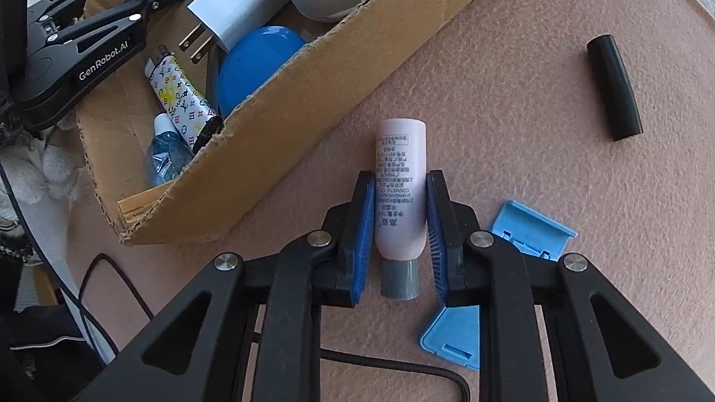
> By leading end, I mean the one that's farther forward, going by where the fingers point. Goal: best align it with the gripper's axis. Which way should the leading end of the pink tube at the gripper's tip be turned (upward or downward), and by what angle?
turn it down by 62 degrees
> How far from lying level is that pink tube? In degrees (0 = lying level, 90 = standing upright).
4 degrees
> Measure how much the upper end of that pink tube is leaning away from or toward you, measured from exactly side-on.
toward by 8 degrees
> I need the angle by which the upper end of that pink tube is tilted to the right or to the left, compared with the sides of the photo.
right by 1 degree
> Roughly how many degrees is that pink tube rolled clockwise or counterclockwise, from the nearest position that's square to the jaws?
CW by 1 degree
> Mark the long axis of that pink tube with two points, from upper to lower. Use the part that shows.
(402, 118) and (399, 300)
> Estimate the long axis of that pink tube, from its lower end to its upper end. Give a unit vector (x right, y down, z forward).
x=0.03, y=-0.99, z=-0.10
